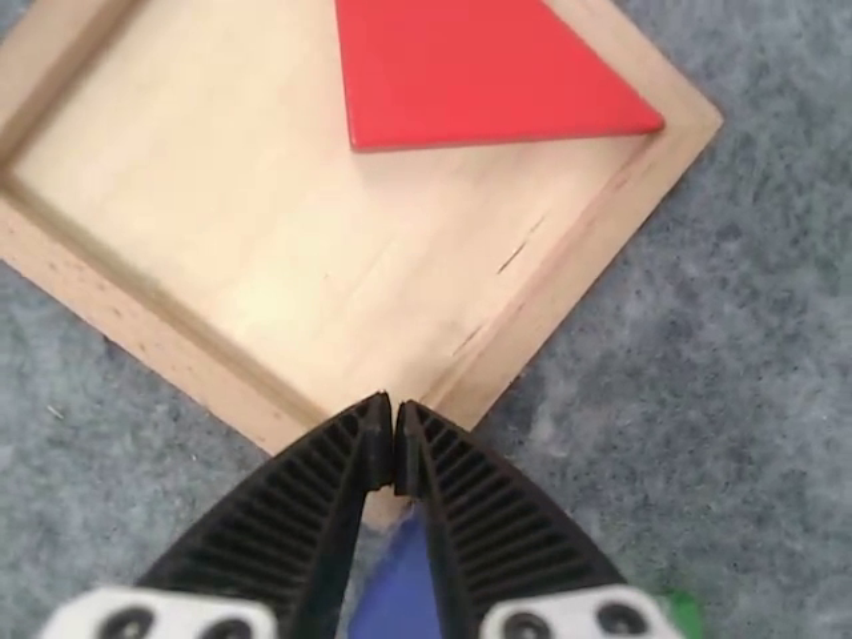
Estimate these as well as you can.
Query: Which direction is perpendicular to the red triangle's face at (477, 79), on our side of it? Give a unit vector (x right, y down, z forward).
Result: (0.09, 0.11, -0.99)
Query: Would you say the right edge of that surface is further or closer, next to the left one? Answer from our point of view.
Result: Further
